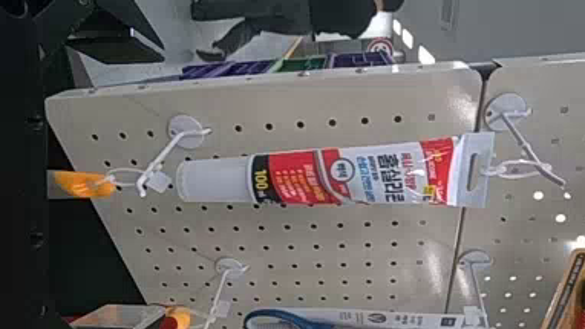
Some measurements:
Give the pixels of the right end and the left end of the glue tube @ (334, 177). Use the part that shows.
(495, 170) and (176, 184)

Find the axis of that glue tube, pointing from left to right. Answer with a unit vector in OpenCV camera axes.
(0.98, -0.05, -0.17)

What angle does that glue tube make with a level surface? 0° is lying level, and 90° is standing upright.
1 degree

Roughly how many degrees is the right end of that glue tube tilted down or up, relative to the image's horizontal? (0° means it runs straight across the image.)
Up by 3 degrees

